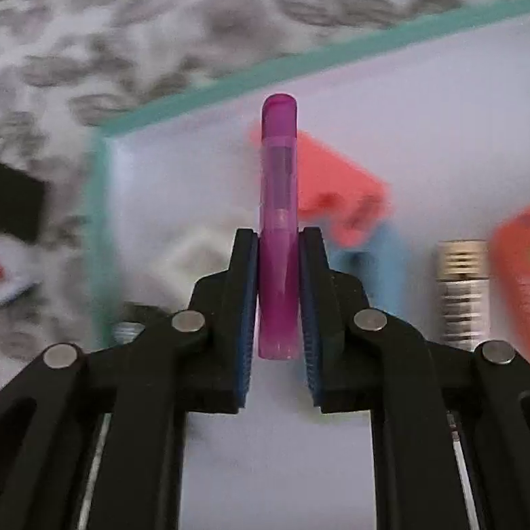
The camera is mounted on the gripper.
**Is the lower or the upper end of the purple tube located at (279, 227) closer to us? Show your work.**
Ends: lower (278, 359); upper (280, 93)
Axis, upper to lower (right, down, forward): [-0.02, 0.96, -0.29]
Result: the lower end

